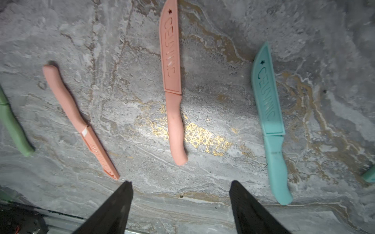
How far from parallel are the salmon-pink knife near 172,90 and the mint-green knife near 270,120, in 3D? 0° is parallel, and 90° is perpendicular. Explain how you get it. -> Ends: upper 166,0; lower 177,165
Axis, lower to upper (right, down, forward): [-0.04, -0.95, -0.30]
Other ends: upper 259,44; lower 283,204
Other axis, lower to upper: [-0.28, -0.93, -0.24]
Result: 15 degrees
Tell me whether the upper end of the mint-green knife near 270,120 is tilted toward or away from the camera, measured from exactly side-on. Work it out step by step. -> Ends: upper 259,44; lower 283,204
Axis, lower to upper (right, down, forward): [-0.28, -0.93, -0.24]
Result: toward
